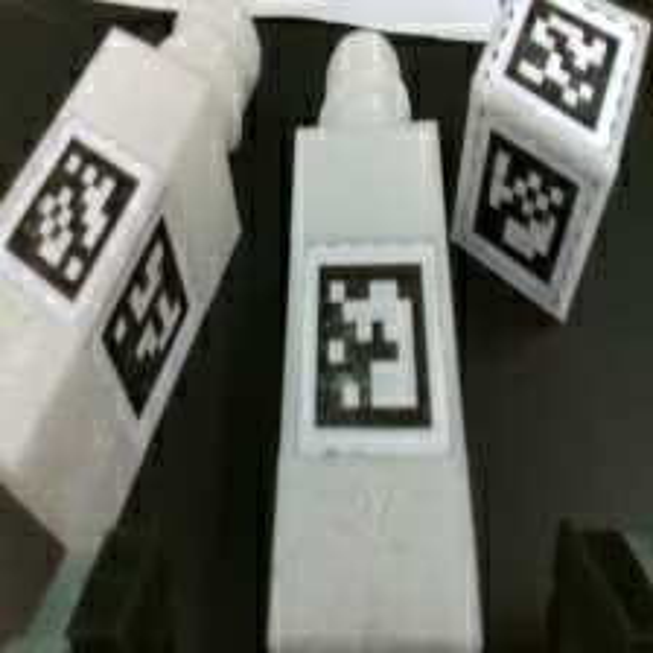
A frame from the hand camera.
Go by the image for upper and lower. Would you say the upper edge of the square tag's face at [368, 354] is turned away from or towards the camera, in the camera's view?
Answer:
Away from the camera.
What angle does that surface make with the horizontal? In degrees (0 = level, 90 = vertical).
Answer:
1°.
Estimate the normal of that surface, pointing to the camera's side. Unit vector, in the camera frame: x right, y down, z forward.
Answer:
x=-0.07, y=-0.55, z=-0.83
